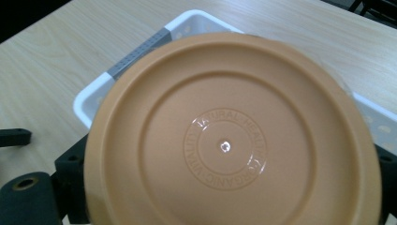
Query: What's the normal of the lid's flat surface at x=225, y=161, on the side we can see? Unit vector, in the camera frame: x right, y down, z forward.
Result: (-0.01, -0.30, -0.95)
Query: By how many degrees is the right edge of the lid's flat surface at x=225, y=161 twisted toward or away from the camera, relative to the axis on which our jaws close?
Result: Toward by 1°.
